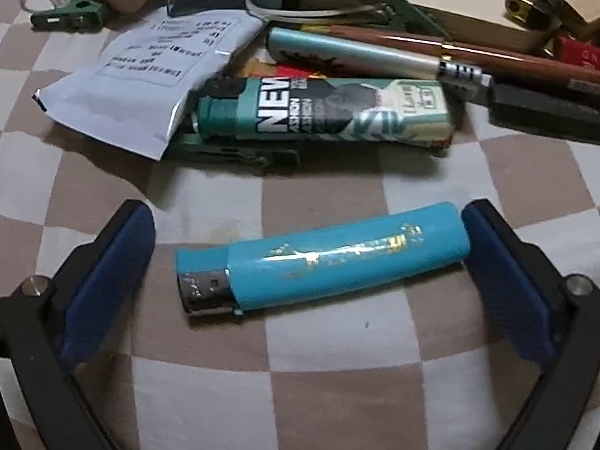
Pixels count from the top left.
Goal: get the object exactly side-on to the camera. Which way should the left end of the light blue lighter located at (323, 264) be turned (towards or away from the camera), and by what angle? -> turn it 8 degrees away from the camera
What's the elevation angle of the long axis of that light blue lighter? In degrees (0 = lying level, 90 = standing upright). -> 3 degrees
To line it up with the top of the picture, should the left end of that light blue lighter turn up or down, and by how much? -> turn it 12 degrees up
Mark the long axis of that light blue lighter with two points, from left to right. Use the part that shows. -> (177, 286) and (466, 225)
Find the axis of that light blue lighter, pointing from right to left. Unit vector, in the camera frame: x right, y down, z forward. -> [-0.98, 0.19, -0.08]
